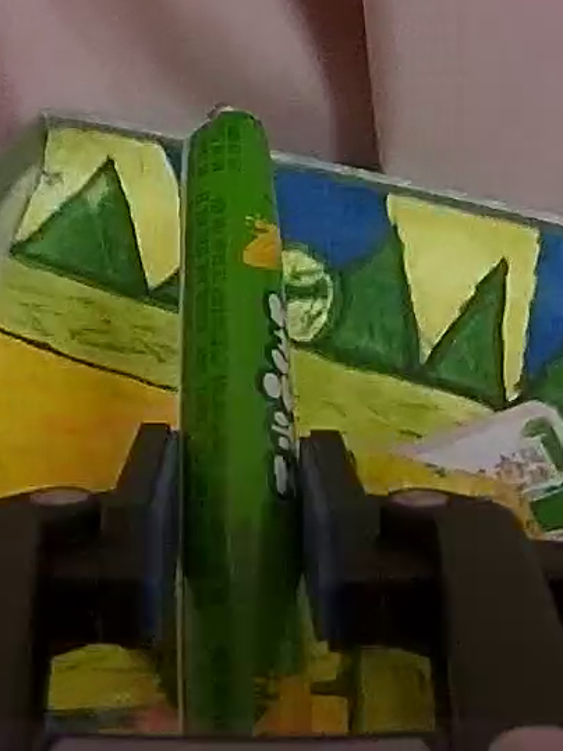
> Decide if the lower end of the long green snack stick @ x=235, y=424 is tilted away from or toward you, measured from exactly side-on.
Toward me
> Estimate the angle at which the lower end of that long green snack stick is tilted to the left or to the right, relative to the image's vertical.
To the right by 1 degree
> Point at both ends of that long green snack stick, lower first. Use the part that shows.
x=242, y=735 and x=228, y=110
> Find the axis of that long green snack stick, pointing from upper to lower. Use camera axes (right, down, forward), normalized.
x=0.05, y=0.82, z=-0.57
